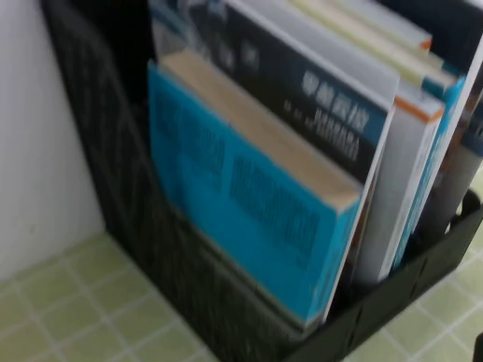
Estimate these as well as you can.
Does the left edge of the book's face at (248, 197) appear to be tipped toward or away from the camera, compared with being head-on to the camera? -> Away
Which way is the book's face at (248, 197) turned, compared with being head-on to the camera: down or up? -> Down
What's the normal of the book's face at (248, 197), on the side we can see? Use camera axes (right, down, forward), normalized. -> [-0.77, 0.38, -0.52]
